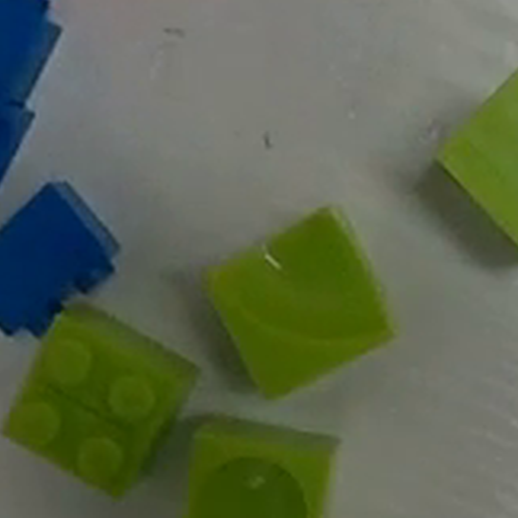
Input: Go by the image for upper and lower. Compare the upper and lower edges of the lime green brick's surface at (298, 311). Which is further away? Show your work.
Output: Normal (right, down, forward): x=-0.03, y=-0.24, z=-0.97
Result: The upper edge
